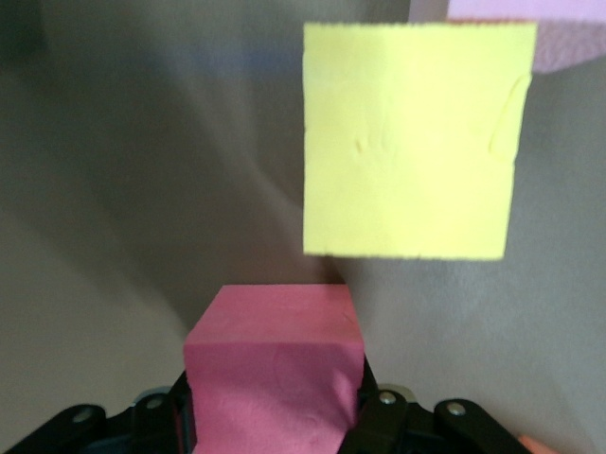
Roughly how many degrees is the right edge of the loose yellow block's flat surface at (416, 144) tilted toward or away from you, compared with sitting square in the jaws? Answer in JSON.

{"direction": "toward", "degrees": 4}

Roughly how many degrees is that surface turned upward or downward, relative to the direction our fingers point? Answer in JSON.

{"direction": "down", "degrees": 7}

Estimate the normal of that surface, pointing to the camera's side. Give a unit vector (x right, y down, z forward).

(-0.07, 0.23, -0.97)

